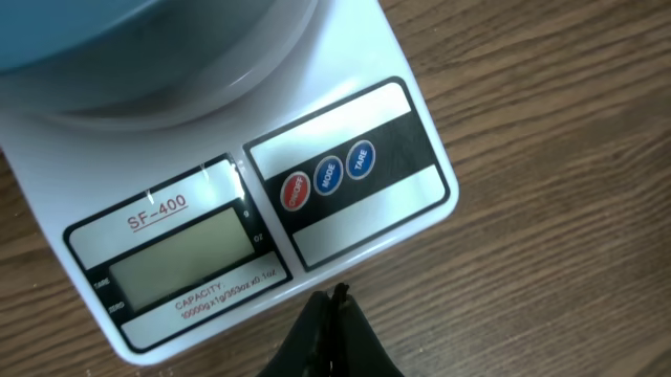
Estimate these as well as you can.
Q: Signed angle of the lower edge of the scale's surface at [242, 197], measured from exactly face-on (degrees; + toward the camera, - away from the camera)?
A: -5
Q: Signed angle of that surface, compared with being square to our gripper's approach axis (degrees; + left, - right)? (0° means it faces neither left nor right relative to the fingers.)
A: -8
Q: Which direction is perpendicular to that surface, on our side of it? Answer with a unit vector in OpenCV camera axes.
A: x=0.13, y=0.06, z=-0.99
